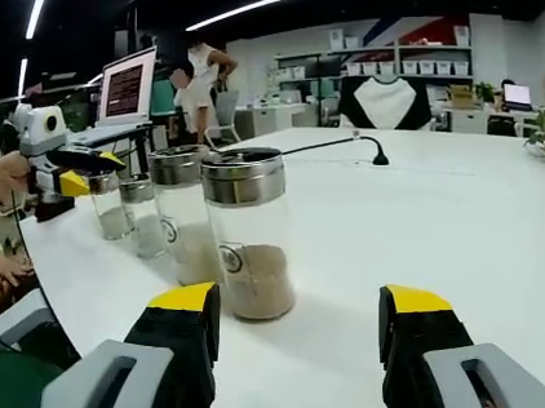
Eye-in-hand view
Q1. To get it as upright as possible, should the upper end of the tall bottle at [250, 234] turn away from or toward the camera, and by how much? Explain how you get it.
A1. Ends: upper [243, 148]; lower [260, 320]
Axis, lower to upper (right, down, forward): (-0.04, -0.92, -0.39)
Up: (-0.09, -0.92, -0.38)
Result: Turn it 1 deg away from the camera

